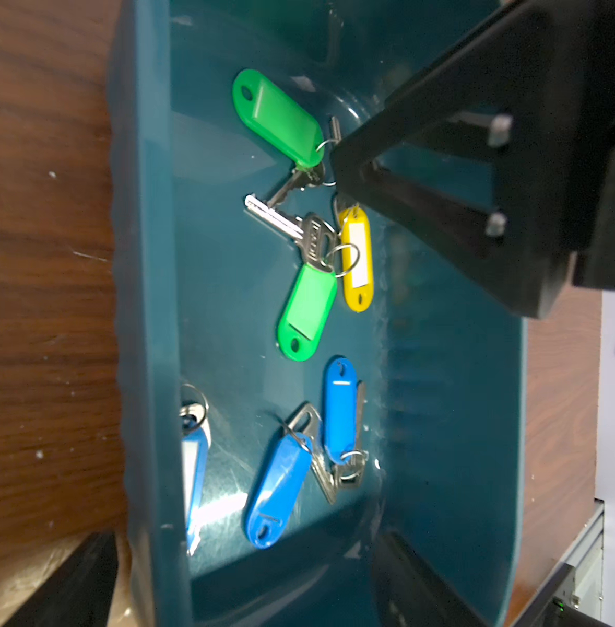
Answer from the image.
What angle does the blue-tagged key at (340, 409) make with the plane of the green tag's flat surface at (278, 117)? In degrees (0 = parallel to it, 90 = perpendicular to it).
2°.
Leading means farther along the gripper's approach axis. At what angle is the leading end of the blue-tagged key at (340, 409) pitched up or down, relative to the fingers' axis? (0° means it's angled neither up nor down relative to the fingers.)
Up by 63°.
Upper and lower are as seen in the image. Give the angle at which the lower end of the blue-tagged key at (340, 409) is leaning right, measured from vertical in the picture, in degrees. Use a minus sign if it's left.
-2
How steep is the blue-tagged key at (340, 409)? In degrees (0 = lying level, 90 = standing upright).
0°.
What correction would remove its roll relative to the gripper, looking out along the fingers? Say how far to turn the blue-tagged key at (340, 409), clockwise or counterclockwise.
Turn it counterclockwise by 2°.
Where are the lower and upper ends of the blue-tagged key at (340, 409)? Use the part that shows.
(338, 464) and (341, 357)
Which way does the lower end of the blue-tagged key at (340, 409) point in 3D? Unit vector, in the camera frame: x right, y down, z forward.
(-0.03, 1.00, -0.05)
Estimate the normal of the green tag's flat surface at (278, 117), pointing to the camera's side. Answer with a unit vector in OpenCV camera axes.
(0.68, 0.01, -0.73)
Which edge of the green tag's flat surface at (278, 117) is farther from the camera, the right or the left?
Right.
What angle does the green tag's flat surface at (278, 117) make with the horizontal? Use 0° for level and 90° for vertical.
4°.
